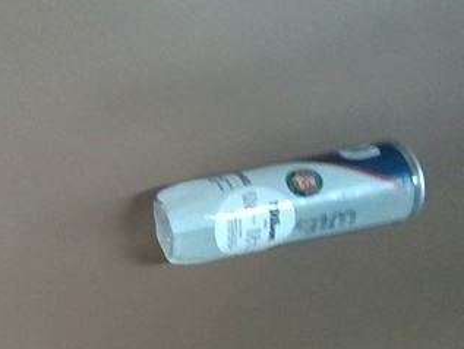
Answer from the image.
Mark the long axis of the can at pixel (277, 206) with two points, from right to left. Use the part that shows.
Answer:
(422, 173) and (156, 234)
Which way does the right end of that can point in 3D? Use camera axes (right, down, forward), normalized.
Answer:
(0.92, -0.21, 0.34)
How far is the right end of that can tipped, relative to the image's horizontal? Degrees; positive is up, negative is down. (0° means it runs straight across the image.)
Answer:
13
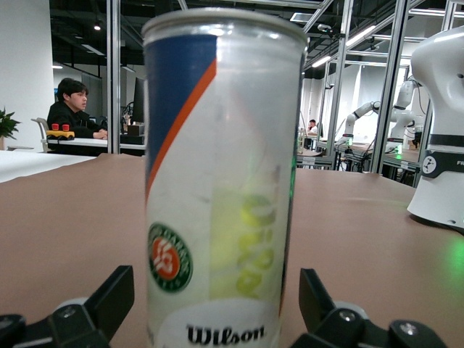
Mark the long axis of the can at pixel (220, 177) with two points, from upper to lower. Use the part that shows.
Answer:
(229, 8) and (212, 347)
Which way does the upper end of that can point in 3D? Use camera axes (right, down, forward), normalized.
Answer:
(0.06, -0.98, -0.21)
